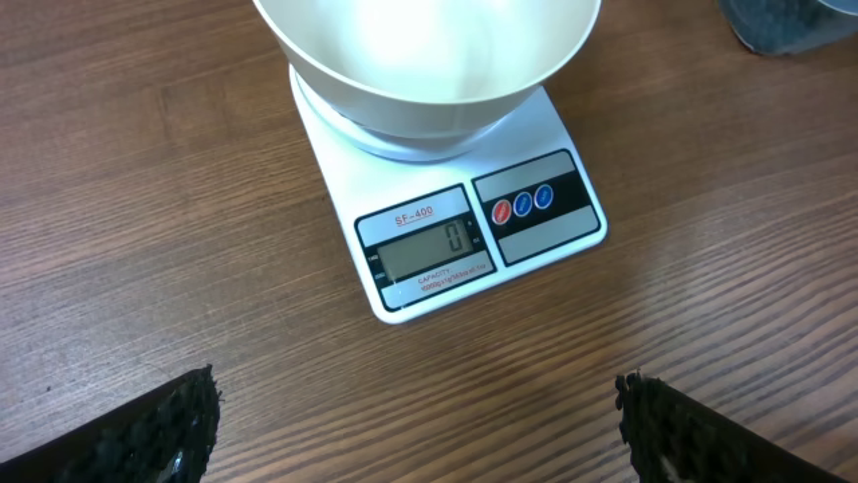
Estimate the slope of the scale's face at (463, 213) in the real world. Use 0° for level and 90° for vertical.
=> 6 degrees
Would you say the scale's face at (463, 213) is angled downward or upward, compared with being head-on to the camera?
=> upward
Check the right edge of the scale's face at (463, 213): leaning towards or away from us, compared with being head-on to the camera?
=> away from us
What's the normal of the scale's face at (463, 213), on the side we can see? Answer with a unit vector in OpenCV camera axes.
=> x=0.15, y=-0.18, z=-0.97
